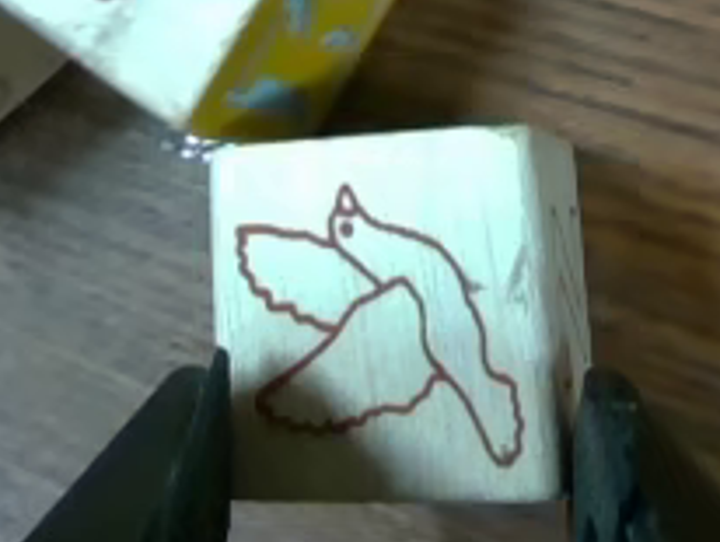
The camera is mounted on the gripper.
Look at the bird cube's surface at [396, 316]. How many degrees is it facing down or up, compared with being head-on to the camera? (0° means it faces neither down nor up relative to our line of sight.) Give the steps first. Normal (right, down, forward): [-0.32, 0.05, -0.95]
Result: Down by 5 deg.
